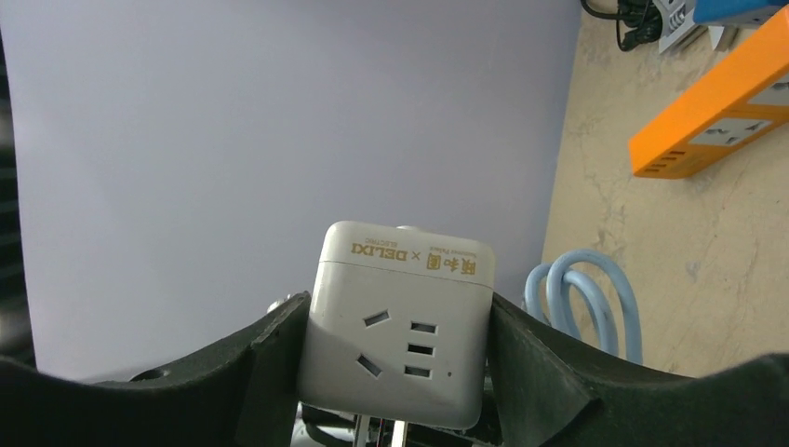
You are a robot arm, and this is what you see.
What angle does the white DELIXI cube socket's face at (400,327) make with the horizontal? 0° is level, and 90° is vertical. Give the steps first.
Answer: Normal (right, down, forward): x=-0.01, y=-0.24, z=-0.97
Up: x=-1.00, y=-0.08, z=0.02
Result: 90 degrees
